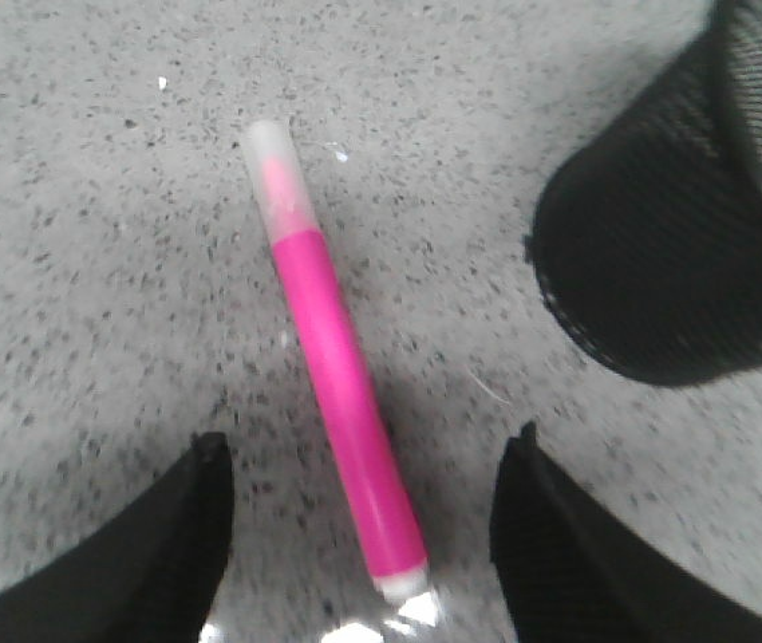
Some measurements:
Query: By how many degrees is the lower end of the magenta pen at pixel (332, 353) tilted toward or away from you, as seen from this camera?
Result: 8 deg toward
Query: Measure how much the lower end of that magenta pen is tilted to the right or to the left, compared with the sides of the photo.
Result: 17 deg right
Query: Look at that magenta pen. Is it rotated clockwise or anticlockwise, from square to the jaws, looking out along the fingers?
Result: Anticlockwise
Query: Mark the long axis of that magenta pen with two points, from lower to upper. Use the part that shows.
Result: (405, 600) and (262, 120)
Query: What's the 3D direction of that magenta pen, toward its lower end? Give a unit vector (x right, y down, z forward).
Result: x=0.30, y=0.94, z=-0.14
